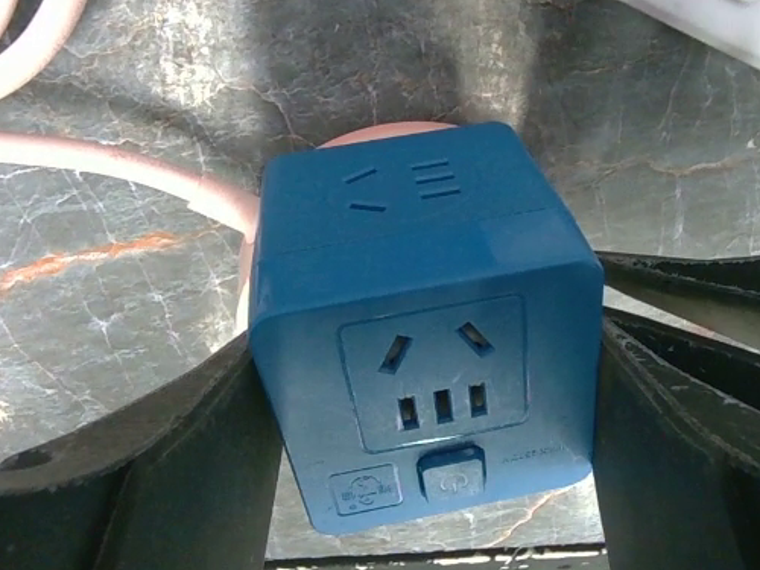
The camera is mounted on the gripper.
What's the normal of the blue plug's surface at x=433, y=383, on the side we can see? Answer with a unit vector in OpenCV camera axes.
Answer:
[0.07, 0.53, -0.84]
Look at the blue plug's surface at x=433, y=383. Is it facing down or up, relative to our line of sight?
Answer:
Down.
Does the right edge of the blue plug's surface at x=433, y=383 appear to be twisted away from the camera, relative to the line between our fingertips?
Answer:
Yep.
